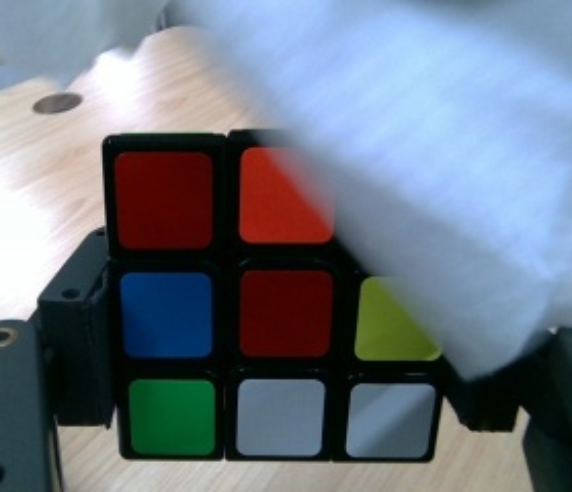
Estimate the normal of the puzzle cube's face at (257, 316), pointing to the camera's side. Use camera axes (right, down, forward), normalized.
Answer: x=0.11, y=0.17, z=-0.98
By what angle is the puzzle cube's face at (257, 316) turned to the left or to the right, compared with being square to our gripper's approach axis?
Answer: To the left by 2°.
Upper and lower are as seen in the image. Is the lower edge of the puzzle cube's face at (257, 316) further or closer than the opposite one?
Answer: Further.
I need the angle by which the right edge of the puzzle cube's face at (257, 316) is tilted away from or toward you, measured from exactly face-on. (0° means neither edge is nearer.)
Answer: Away from me by 3°.
